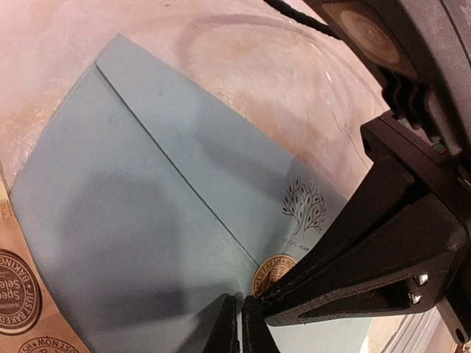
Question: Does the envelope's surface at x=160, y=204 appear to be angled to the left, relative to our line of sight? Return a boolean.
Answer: false

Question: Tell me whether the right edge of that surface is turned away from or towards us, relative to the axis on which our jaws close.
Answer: away from us

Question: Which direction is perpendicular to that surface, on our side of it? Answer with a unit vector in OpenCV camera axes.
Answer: [0.53, -0.11, -0.84]

